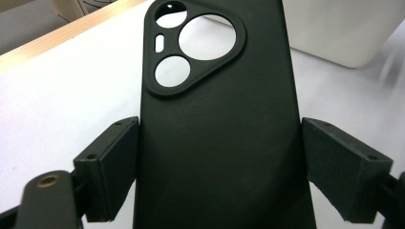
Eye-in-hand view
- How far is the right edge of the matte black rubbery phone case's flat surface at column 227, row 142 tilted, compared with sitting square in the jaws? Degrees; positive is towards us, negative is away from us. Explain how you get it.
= Normal (right, down, forward): x=-0.01, y=-0.22, z=-0.98
Line between the fingertips: x=1.00, y=0.00, z=0.00
Result: 1
